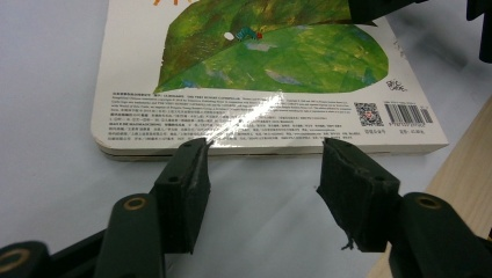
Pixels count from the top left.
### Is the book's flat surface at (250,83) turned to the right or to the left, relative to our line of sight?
right

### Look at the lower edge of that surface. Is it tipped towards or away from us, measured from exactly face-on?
towards

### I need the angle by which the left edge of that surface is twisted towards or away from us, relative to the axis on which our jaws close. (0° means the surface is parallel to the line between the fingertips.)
13° towards

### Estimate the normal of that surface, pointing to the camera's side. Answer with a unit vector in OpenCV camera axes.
(0.23, -0.42, -0.88)

